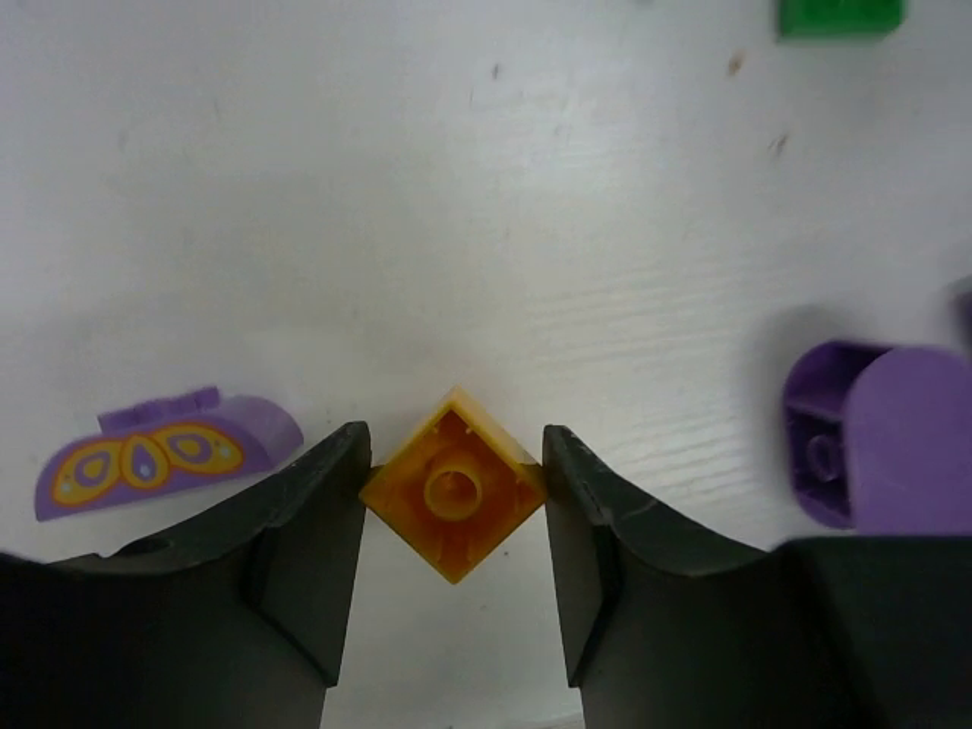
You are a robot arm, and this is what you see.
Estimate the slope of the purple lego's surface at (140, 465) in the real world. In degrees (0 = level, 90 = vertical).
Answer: 1°
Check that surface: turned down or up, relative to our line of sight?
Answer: down
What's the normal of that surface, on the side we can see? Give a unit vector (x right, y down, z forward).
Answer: (0.06, 0.10, -0.99)
